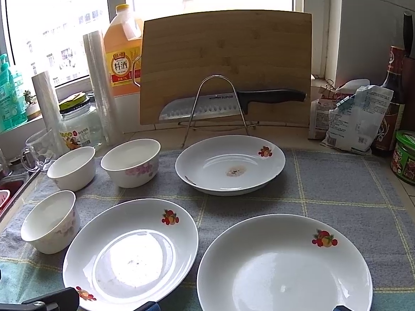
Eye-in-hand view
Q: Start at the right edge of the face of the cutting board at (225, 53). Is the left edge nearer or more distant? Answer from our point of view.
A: More distant.
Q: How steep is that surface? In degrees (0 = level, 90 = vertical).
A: 69 degrees.
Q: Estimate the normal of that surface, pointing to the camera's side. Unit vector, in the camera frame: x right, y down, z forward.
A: (-0.21, 0.14, -0.97)
